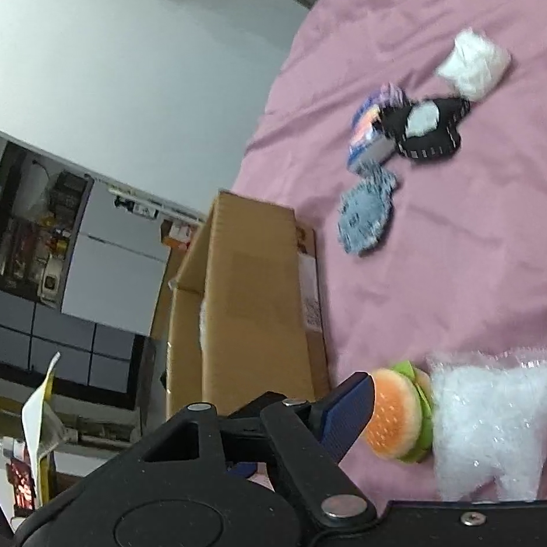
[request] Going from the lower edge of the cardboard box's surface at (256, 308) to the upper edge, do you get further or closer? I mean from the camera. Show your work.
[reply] Normal (right, down, forward): [0.31, -0.57, -0.76]
Result: Further
